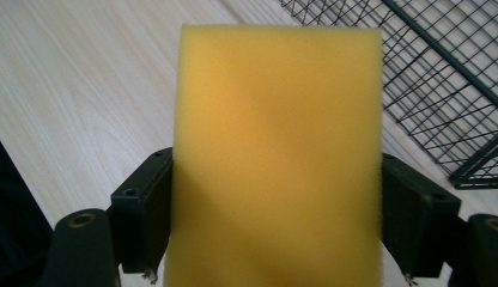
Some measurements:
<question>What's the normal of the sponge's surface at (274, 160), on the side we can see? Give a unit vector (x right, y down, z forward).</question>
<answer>(-0.01, -0.04, -1.00)</answer>
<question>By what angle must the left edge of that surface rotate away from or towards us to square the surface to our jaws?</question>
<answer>Turn it towards us by 2 degrees</answer>
